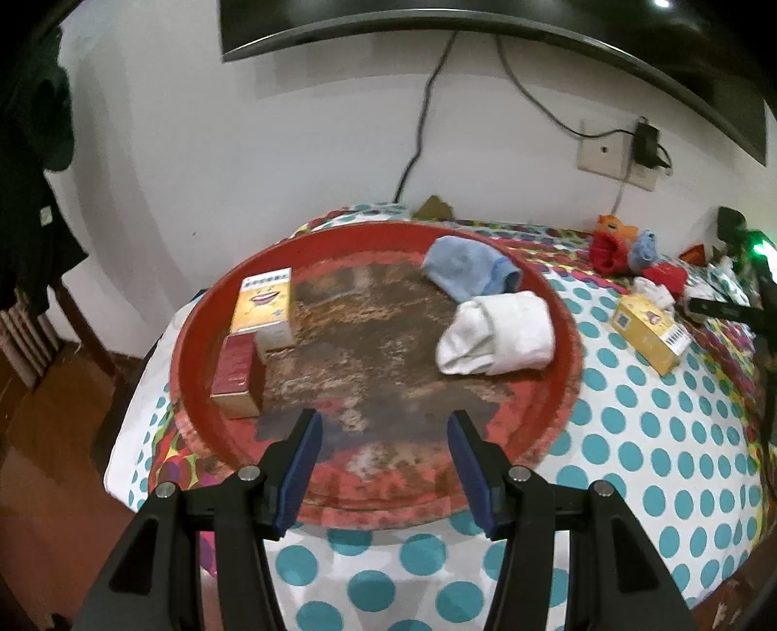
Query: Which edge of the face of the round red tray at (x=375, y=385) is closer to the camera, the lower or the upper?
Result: The lower edge
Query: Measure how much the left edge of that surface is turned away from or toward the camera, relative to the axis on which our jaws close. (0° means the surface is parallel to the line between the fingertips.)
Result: 4° away from the camera
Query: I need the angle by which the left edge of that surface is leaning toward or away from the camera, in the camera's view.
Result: 5° away from the camera
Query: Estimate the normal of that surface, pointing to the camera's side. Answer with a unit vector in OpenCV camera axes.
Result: [-0.04, -0.78, -0.62]
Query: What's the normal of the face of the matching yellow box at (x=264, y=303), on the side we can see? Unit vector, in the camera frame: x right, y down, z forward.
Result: [-0.03, -0.76, -0.65]
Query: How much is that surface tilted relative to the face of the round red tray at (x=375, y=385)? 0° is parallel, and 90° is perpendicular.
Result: 2°
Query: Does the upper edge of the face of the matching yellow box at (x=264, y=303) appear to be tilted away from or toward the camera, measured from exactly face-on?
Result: Away from the camera
